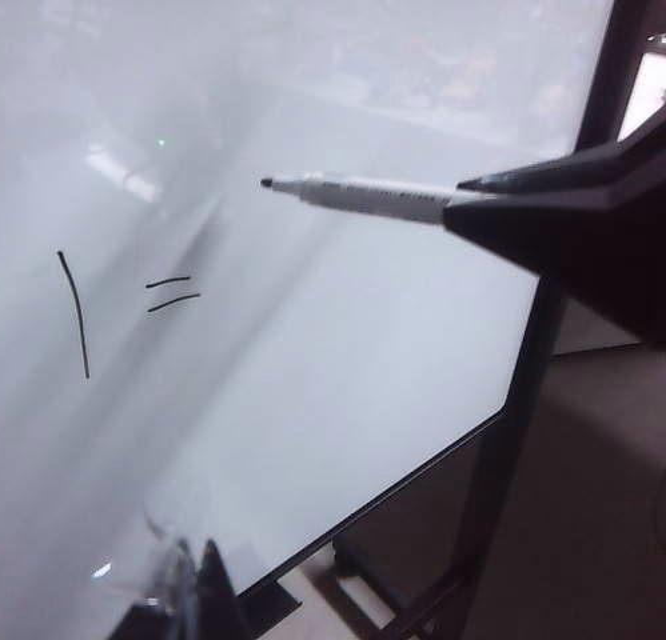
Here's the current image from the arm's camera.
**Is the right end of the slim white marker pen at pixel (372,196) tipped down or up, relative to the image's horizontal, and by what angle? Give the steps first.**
Ends: right (493,209); left (260,184)
Result: down by 6 degrees

